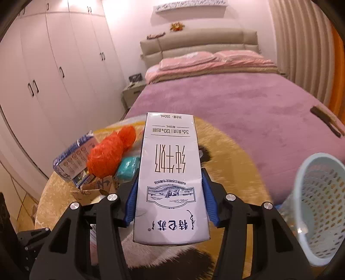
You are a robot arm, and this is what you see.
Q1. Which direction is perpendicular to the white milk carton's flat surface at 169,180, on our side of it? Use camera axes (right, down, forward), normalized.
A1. [0.14, -0.62, -0.77]

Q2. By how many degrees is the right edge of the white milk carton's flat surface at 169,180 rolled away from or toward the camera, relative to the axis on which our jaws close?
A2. Away by 8 deg.

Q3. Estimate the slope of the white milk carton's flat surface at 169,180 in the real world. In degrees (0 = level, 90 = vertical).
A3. 23 deg.

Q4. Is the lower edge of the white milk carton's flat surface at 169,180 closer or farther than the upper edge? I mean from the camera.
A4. Closer.

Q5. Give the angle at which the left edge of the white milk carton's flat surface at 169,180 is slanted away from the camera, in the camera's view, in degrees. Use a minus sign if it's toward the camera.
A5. -7

